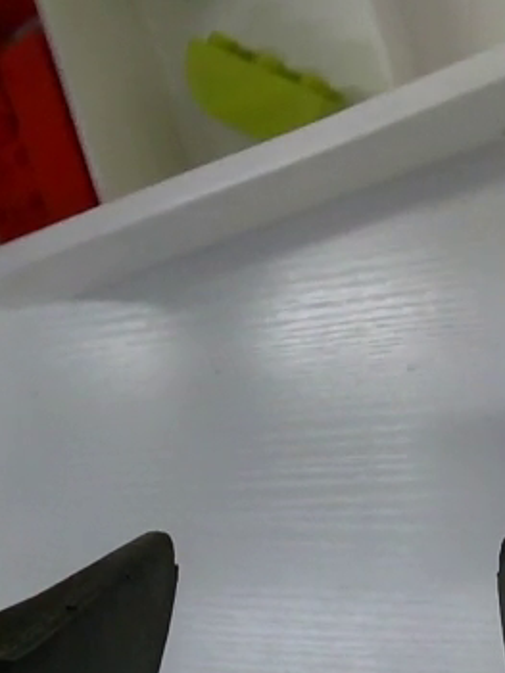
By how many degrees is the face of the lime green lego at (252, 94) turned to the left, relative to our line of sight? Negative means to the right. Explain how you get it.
Normal (right, down, forward): (-0.39, 0.08, -0.92)
Result: 23
